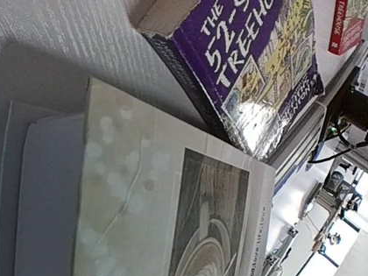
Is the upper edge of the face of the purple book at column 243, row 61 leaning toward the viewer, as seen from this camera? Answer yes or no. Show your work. Normal (right, down, forward): (0.73, 0.43, -0.53)
Result: Yes.
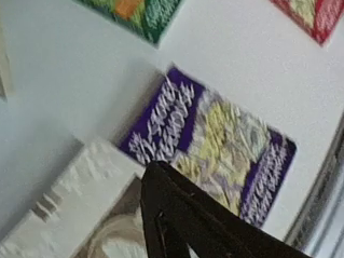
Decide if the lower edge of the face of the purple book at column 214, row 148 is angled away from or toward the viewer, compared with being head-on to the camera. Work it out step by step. Normal (right, down, forward): (0.28, -0.33, -0.90)
Result: Toward the viewer.
